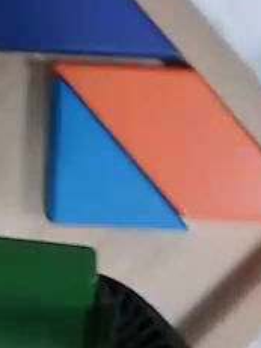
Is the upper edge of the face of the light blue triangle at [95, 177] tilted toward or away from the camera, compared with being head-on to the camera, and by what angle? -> Toward by 11 deg
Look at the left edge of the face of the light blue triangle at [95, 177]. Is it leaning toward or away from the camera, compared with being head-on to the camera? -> Toward
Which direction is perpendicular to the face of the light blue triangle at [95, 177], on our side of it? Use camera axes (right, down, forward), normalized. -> (0.30, 0.17, -0.94)
